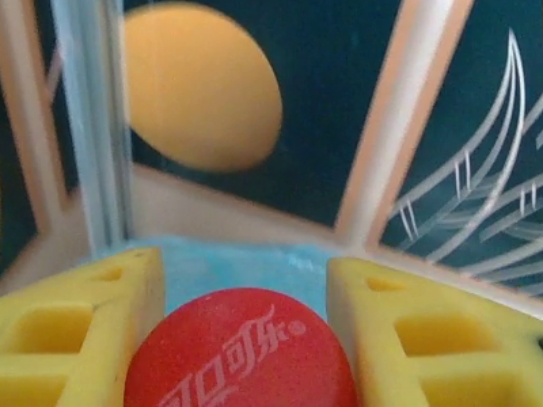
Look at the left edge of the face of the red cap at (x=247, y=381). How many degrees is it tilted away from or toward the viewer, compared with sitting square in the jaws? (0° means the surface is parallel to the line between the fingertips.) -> 1 deg away
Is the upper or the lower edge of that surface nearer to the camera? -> Lower
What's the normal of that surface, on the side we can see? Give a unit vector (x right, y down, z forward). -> [0.02, -0.73, -0.68]
